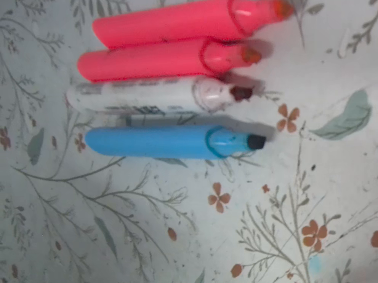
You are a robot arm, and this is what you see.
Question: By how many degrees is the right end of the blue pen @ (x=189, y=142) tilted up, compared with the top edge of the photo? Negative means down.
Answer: 0

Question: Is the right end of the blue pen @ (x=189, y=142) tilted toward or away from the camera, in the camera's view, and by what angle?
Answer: toward the camera by 56 deg

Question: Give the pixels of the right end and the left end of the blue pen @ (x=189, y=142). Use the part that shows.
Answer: (x=266, y=142) and (x=86, y=143)

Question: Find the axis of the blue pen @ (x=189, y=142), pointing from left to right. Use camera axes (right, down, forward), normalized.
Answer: [0.61, -0.05, -0.79]

